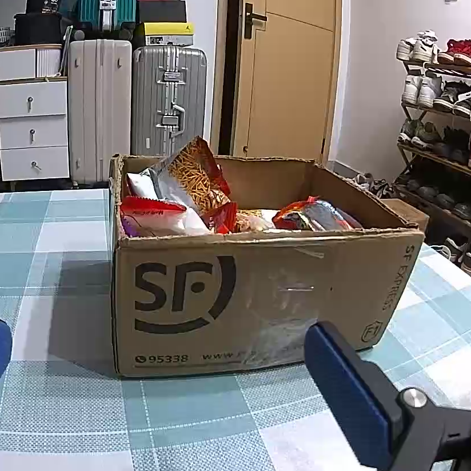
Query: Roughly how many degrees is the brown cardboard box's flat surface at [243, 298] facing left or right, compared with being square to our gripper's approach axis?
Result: 4 deg right
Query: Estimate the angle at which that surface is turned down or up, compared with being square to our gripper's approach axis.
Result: 12 deg down
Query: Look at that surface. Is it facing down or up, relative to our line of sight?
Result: down
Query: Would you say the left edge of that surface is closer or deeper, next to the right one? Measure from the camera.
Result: closer
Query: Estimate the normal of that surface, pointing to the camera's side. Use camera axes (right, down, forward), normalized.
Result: [0.26, 0.49, -0.83]
